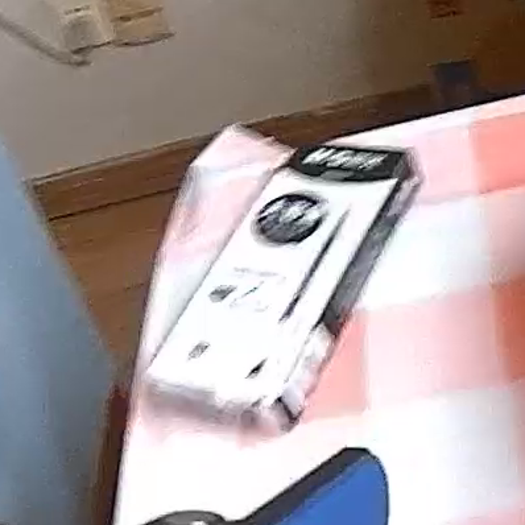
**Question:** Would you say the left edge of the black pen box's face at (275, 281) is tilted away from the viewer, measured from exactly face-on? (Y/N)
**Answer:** Y

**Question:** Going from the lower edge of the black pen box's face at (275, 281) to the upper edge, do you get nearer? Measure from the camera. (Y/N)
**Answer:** N

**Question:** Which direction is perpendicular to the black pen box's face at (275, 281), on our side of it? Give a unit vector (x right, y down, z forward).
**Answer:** [-0.31, -0.71, -0.64]

